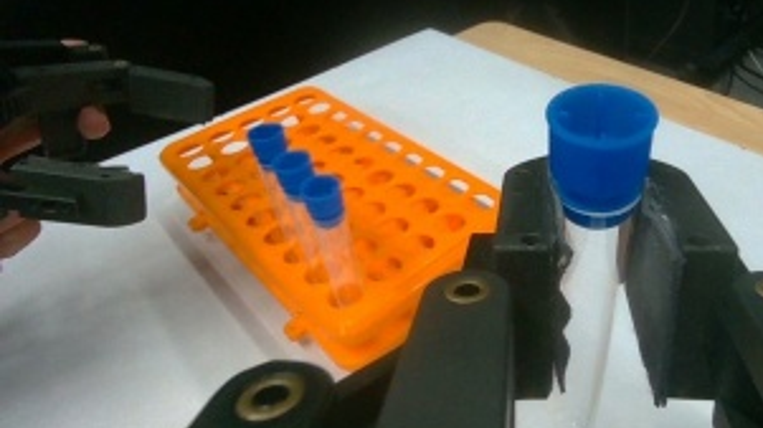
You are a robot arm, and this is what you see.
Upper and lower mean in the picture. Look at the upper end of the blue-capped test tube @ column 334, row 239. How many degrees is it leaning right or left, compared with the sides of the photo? 15° left
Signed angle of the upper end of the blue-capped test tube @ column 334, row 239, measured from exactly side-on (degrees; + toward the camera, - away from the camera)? 45
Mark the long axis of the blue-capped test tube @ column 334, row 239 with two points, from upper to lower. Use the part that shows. column 317, row 175 and column 350, row 303
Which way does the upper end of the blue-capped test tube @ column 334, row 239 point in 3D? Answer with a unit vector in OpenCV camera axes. [-0.13, -0.72, -0.69]
